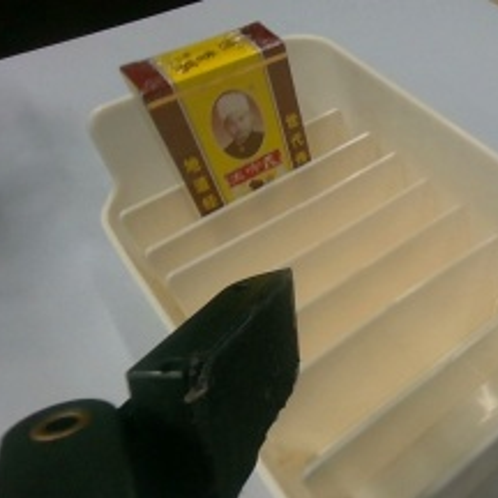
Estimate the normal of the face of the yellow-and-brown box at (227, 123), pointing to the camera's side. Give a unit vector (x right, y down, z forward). (0.43, 0.60, -0.67)
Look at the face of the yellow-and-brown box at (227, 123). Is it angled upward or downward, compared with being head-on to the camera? downward
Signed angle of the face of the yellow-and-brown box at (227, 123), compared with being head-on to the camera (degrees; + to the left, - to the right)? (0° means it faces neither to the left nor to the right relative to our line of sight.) -26
